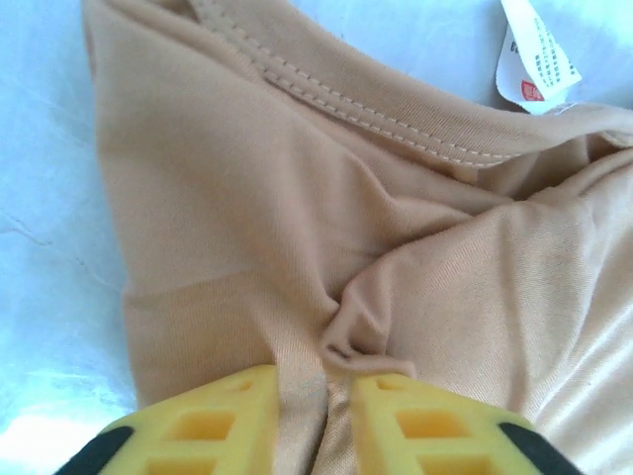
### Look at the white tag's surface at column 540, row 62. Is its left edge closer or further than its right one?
closer

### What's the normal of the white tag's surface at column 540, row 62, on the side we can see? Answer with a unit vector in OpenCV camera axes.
[0.34, 0.28, -0.90]

